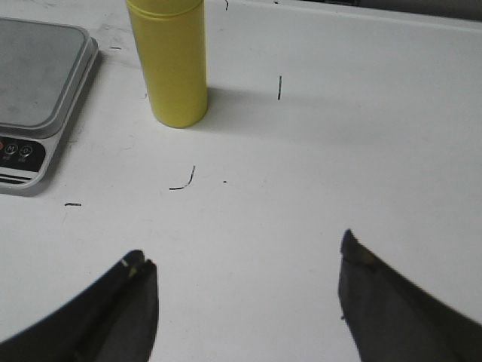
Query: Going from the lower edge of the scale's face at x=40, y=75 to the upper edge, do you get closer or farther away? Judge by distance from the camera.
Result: Farther away.
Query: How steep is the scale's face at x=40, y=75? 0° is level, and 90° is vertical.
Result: 2 degrees.
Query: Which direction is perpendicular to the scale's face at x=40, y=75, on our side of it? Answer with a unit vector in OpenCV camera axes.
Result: (0.09, -0.45, -0.89)
